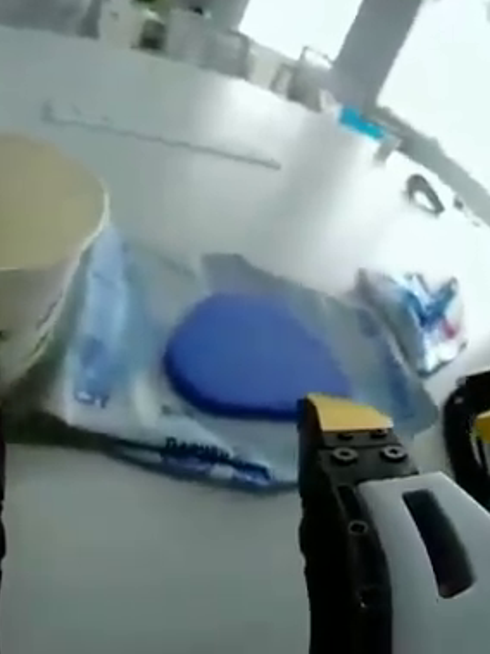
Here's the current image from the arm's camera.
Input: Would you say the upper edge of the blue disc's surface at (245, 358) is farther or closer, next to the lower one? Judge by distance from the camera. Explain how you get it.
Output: Normal (right, down, forward): x=0.52, y=-0.55, z=-0.66
Result: farther
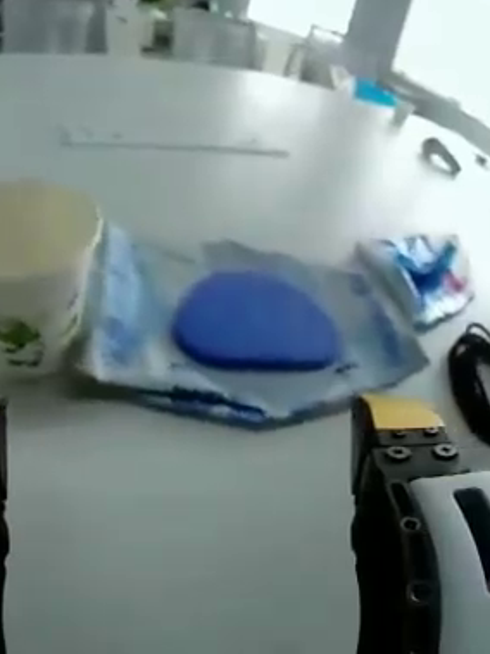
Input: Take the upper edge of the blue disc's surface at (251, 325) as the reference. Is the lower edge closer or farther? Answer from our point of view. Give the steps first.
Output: Normal (right, down, forward): x=0.35, y=-0.57, z=-0.74
Result: closer
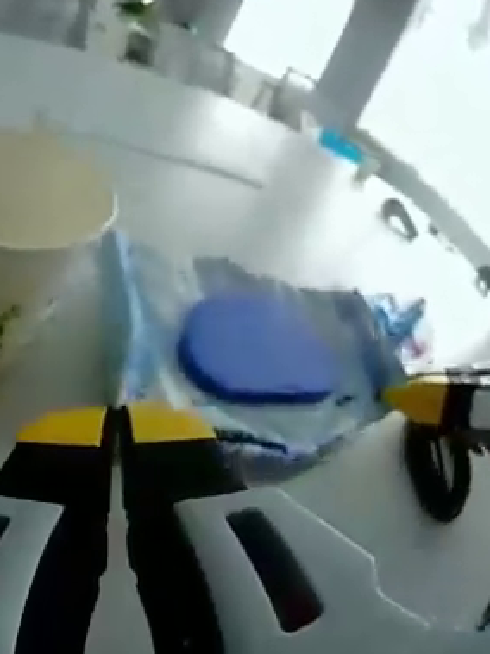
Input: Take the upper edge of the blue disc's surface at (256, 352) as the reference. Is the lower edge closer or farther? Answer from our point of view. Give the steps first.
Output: Normal (right, down, forward): x=0.49, y=-0.66, z=-0.56
Result: closer
